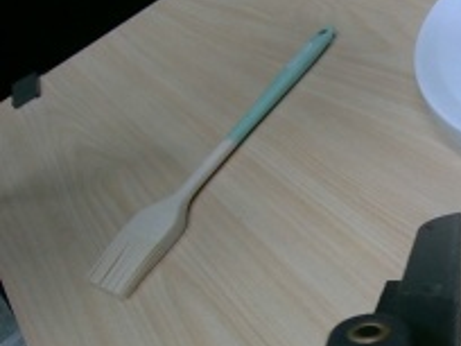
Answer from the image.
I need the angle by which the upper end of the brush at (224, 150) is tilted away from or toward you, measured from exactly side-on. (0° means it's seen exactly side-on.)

away from me by 20°

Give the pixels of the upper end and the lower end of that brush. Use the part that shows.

(331, 28) and (104, 289)

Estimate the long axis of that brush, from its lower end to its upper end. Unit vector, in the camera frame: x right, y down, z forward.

x=0.58, y=-0.76, z=0.29

